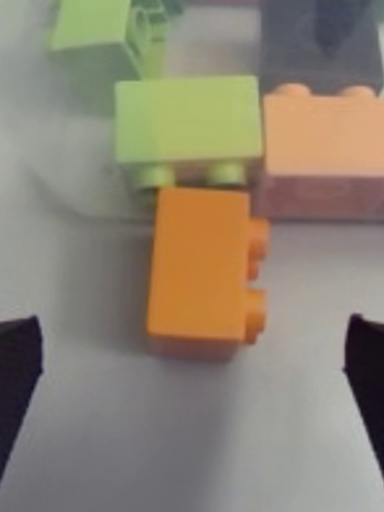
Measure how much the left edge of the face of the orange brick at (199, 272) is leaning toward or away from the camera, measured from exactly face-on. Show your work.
Normal (right, down, forward): x=0.00, y=-0.24, z=-0.97
Result: 0°
